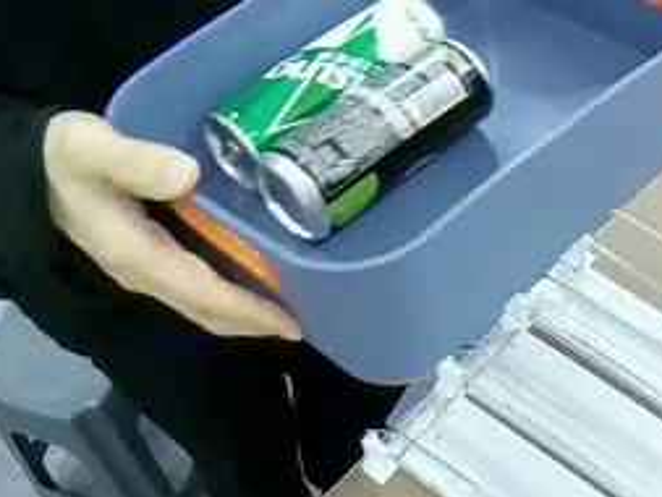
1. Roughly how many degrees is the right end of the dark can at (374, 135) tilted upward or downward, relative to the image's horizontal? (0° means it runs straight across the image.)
35 degrees upward
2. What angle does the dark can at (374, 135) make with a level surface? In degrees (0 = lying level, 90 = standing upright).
1 degree
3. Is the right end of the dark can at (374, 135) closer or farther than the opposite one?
Farther
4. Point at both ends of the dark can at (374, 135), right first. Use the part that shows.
(481, 62) and (272, 212)
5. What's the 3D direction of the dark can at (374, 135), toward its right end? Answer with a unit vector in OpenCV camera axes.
(0.74, -0.60, 0.31)
